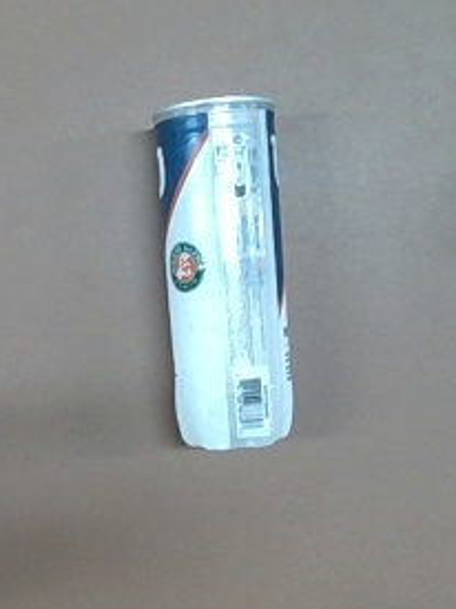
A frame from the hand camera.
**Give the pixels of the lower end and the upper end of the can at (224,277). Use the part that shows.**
(232,447) and (214,97)

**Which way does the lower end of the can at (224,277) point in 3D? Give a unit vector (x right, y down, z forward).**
(0.06, 1.00, 0.05)

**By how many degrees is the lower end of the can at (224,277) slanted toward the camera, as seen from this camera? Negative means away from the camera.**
-1

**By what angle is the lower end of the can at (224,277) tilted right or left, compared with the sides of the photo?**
right by 3 degrees

